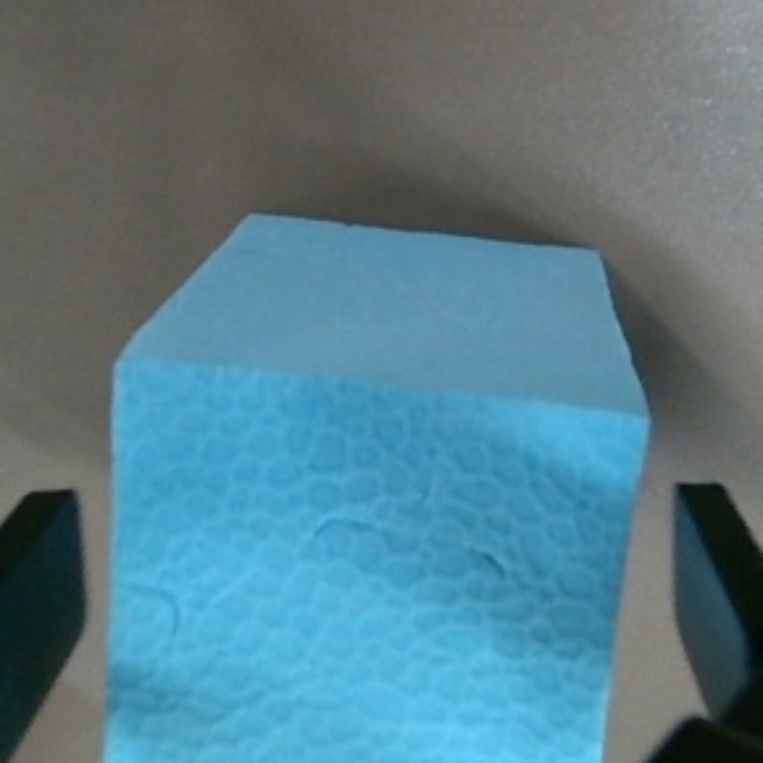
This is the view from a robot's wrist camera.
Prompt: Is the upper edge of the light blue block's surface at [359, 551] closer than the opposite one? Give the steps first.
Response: Normal (right, down, forward): x=-0.11, y=0.38, z=-0.92
Result: Yes.

